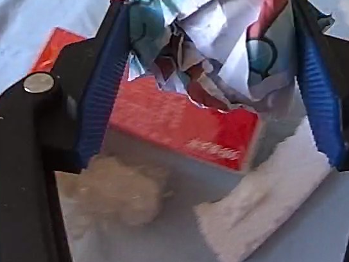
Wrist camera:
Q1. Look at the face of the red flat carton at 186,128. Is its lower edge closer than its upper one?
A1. yes

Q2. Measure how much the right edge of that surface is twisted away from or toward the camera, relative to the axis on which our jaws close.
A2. toward by 15°

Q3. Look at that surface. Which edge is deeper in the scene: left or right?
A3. left

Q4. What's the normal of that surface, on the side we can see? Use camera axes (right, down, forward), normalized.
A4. x=-0.33, y=-0.20, z=-0.92

